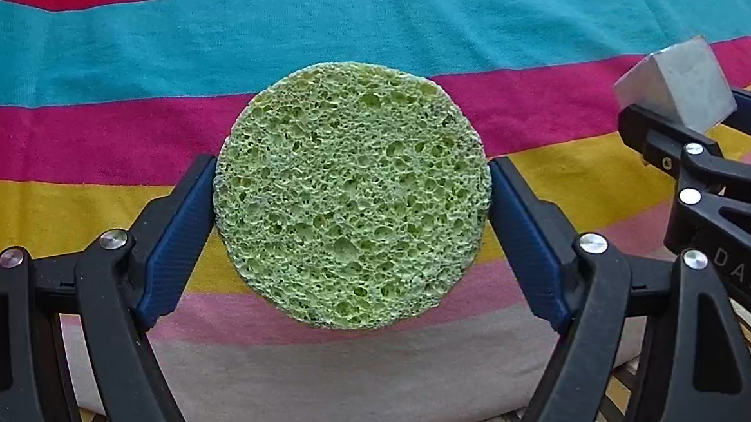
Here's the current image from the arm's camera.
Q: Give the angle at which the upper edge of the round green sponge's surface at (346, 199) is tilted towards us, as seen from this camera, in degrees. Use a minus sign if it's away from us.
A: -2
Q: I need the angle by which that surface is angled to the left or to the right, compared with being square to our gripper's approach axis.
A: left by 3 degrees
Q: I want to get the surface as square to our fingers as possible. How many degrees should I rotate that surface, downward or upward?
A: turn it down by 38 degrees
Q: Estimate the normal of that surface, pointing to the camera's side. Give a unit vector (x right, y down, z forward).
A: x=0.04, y=0.00, z=-1.00
